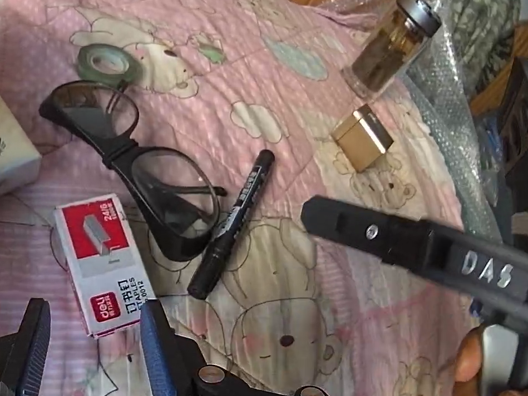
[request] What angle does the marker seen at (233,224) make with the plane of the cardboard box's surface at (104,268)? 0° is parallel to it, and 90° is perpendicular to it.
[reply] 0 deg
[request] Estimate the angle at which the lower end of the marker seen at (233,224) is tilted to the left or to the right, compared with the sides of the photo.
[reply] 27 deg left
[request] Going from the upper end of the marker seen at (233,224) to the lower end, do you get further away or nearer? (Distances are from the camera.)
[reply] Nearer
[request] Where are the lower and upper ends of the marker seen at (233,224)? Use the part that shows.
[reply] (193,297) and (269,150)
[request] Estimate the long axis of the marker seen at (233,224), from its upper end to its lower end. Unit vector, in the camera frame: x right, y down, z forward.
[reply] (-0.30, 0.65, -0.69)
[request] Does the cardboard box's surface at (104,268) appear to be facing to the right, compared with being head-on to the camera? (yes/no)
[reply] Yes
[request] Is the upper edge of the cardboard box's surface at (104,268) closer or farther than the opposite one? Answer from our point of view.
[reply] Farther
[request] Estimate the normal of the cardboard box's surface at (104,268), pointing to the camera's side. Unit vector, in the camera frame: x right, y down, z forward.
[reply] (0.57, -0.46, -0.68)
